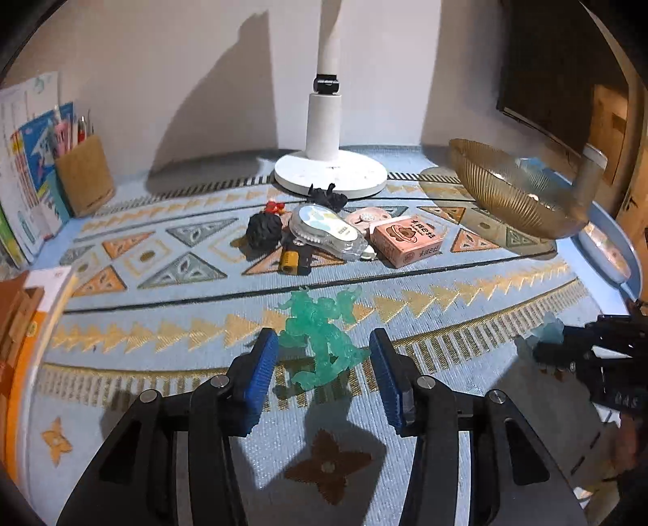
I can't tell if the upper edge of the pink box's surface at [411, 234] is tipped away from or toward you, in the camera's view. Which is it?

away

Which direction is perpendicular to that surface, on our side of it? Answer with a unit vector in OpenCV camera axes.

x=0.05, y=-0.72, z=-0.69

